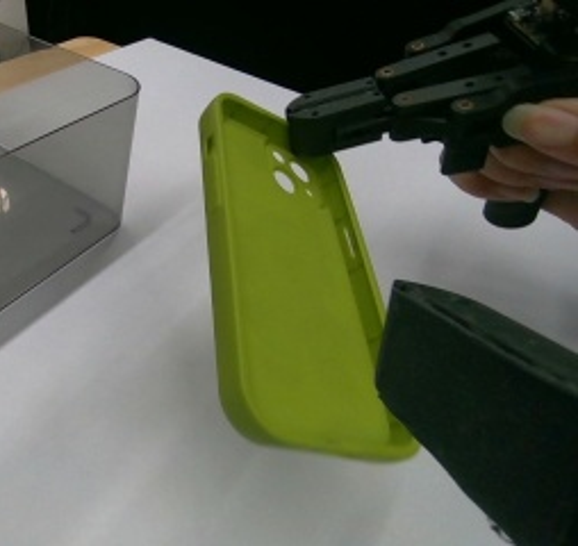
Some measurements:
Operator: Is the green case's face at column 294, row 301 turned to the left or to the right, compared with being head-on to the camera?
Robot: to the right
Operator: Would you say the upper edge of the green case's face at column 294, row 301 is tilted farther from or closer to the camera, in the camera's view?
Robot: farther from the camera
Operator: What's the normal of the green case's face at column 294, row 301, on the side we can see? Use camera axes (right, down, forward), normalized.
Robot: (0.66, -0.48, -0.57)
